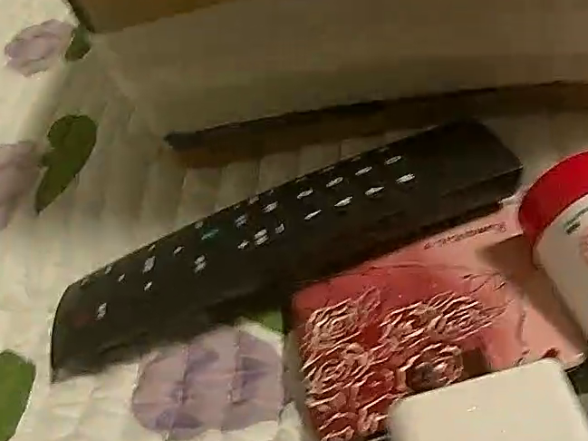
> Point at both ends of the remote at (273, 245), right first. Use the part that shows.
(516, 156) and (42, 354)
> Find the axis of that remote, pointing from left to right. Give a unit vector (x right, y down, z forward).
(0.93, -0.36, -0.06)
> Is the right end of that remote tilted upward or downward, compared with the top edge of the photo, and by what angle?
23° up
